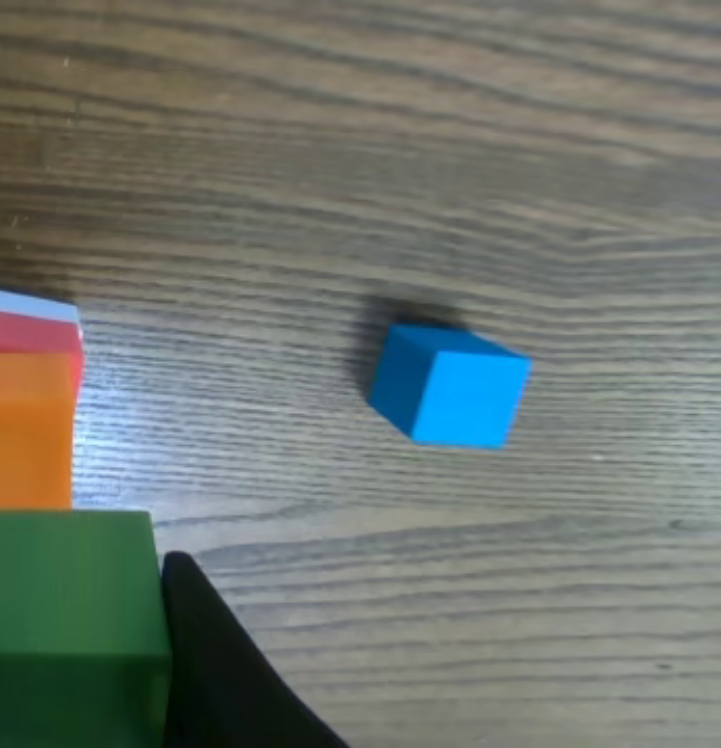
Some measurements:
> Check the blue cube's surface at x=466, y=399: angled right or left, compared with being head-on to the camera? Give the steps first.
Normal (right, down, forward): x=0.40, y=0.31, z=-0.86
Result: Right.
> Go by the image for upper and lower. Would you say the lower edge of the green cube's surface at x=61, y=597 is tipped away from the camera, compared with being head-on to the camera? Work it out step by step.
Normal (right, down, forward): x=0.23, y=-0.86, z=-0.45
Result: No.
